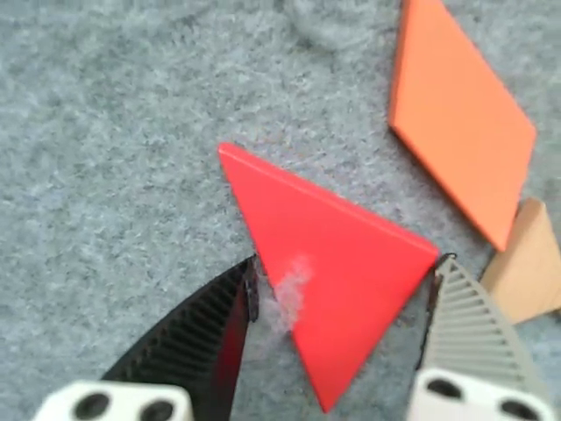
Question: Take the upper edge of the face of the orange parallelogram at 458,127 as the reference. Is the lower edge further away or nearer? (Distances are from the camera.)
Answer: Further away

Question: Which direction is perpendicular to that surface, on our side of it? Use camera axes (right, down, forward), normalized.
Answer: [-0.03, 0.32, -0.95]

